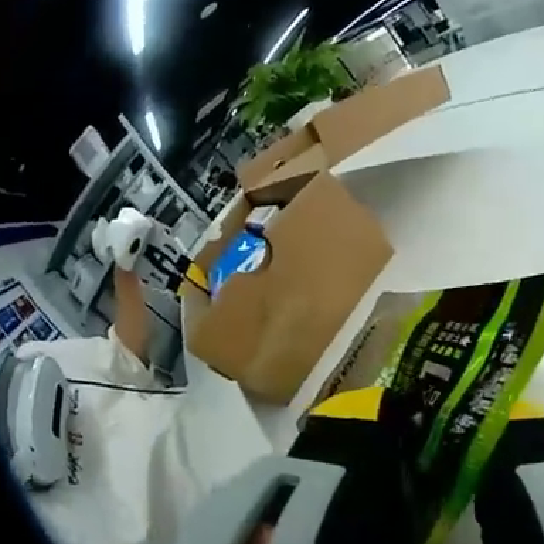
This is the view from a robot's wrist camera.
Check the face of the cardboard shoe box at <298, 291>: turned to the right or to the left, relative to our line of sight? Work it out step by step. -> Normal (right, down, forward): x=0.20, y=0.09, z=-0.98
Result: Right
